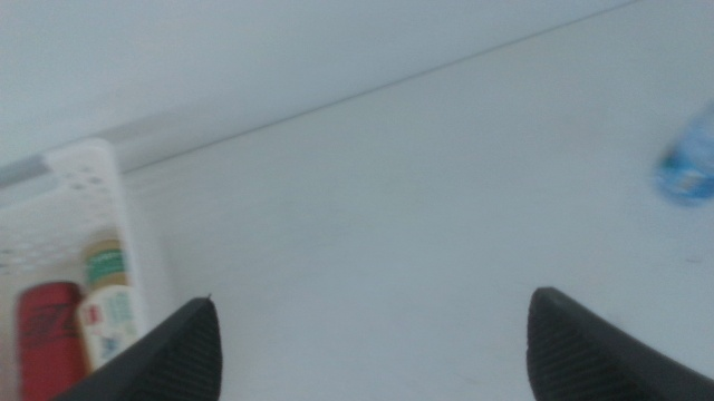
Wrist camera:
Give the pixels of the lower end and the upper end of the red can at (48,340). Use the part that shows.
(52,399) and (44,283)
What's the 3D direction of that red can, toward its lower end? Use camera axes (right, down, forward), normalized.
x=0.44, y=0.63, z=-0.65
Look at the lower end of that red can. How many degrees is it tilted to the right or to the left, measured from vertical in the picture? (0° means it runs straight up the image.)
4° to the right
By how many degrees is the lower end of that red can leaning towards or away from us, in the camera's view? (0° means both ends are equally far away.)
38° towards us
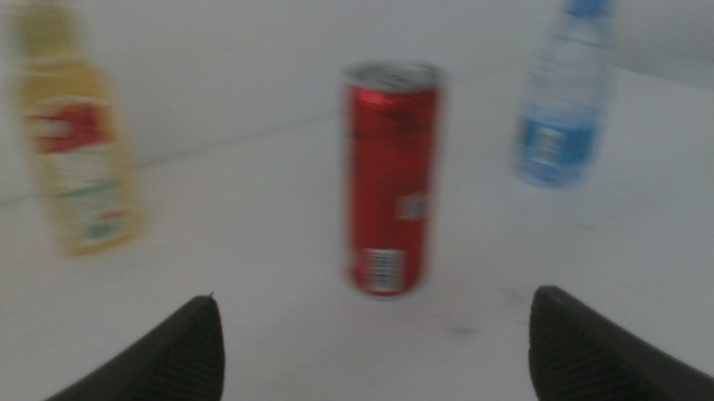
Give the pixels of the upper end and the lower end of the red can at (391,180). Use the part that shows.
(397,62) and (386,296)
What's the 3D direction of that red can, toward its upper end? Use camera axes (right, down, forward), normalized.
x=0.00, y=-0.84, z=-0.55
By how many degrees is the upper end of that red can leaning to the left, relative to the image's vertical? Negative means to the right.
-3
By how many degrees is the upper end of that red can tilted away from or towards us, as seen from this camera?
33° towards us
